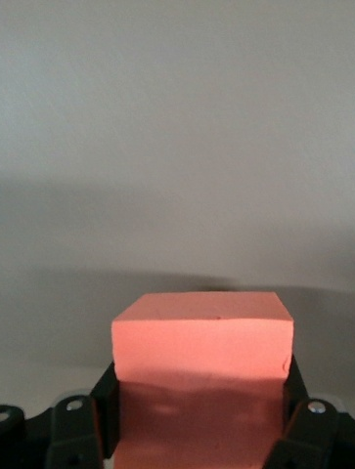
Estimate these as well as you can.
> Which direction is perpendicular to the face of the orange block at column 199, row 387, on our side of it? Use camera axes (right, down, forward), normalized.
[-0.14, 0.10, -0.99]
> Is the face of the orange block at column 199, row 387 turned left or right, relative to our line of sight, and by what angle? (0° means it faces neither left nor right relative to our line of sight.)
left by 5°
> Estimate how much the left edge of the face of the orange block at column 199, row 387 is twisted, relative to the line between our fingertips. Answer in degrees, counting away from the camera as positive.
0
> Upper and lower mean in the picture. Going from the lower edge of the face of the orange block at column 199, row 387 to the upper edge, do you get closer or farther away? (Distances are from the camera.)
closer
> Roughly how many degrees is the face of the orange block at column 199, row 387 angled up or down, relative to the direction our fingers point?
down by 1°
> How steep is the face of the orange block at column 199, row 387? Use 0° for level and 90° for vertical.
3°
